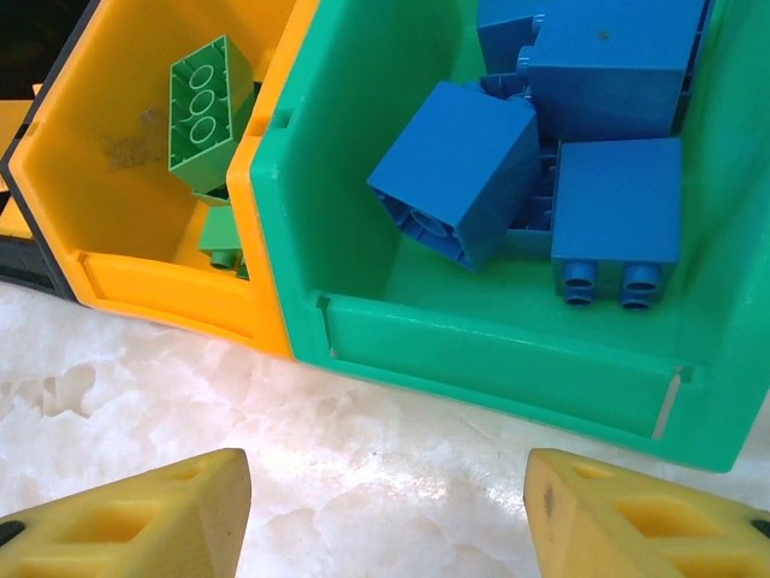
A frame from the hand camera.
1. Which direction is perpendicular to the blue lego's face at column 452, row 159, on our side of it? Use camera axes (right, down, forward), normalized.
(-0.34, -0.35, -0.87)
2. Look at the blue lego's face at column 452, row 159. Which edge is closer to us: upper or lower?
Lower.
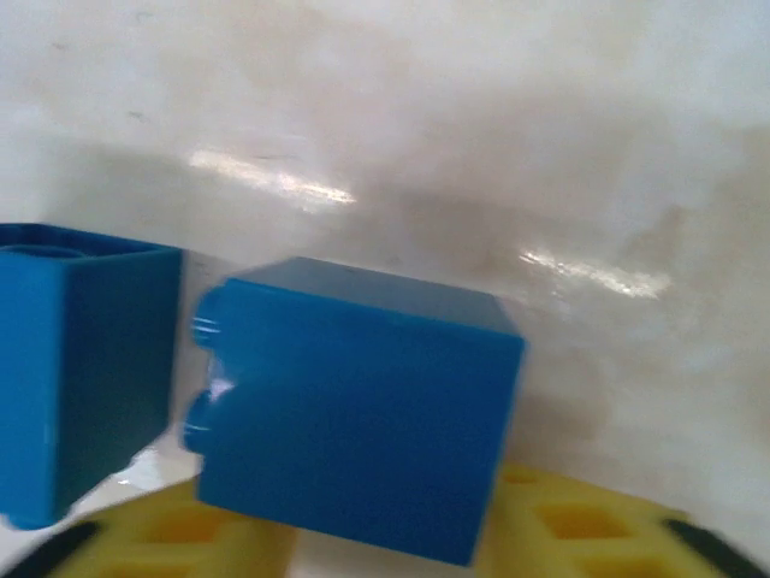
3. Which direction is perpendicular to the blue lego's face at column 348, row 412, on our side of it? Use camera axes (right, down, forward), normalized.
(-0.09, 0.16, -0.98)
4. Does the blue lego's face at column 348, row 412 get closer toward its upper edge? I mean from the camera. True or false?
True.
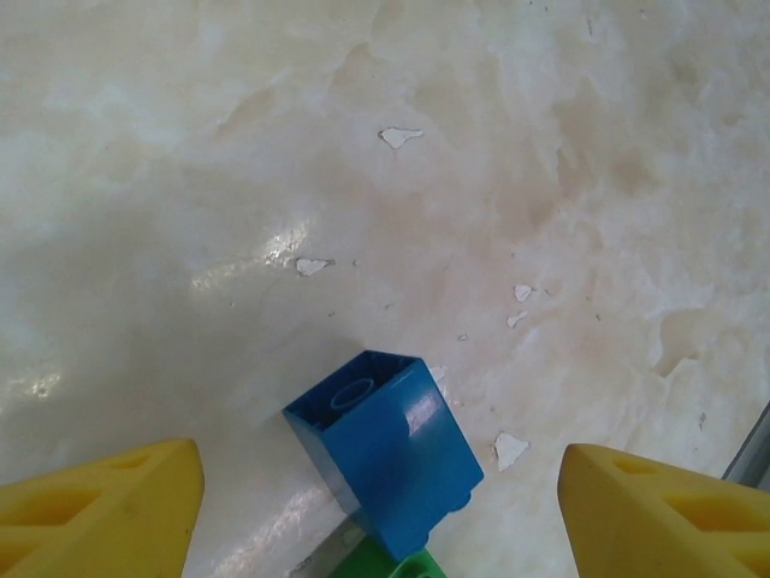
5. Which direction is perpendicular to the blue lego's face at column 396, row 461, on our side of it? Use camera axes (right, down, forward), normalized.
(0.44, 0.01, -0.90)
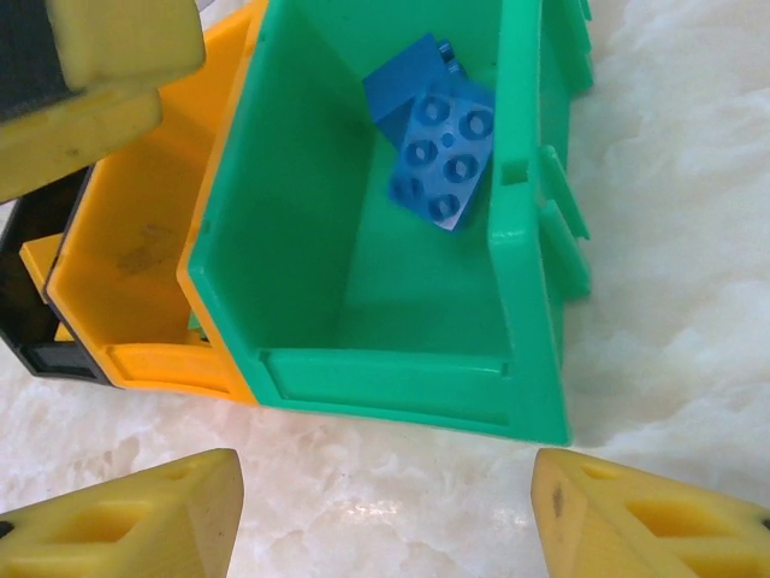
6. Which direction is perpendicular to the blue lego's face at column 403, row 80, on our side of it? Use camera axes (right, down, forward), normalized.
(-0.55, -0.29, -0.78)
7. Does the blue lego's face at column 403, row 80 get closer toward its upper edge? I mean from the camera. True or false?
False.
